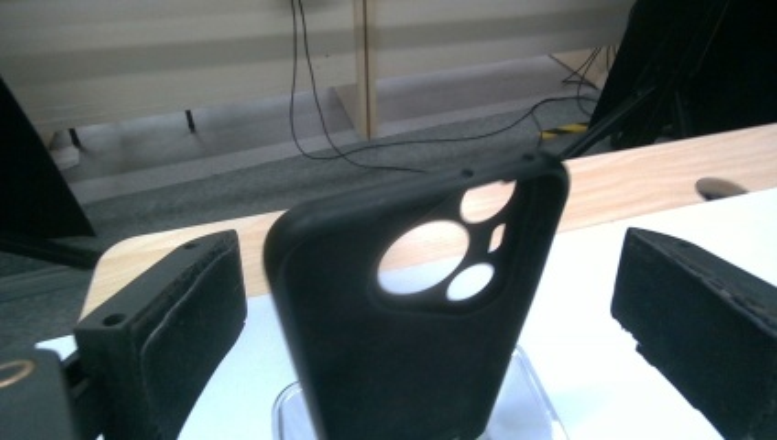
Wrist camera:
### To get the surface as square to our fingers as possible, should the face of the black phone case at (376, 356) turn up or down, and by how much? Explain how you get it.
Normal (right, down, forward): [0.36, 0.60, -0.72]
Fingers: [0.00, -0.30, 0.95]
Result: Turn it up by 22 degrees.

